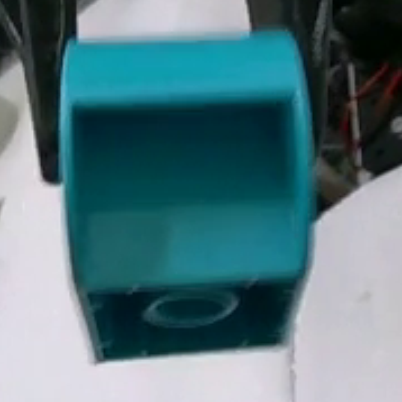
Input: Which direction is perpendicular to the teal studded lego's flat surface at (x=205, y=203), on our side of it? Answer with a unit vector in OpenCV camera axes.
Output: (0.02, 0.02, -1.00)
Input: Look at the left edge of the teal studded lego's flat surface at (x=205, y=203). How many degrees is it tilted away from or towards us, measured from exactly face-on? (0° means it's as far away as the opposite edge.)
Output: 2° towards
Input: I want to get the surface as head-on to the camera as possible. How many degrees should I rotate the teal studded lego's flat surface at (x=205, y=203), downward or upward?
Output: turn it 1° up
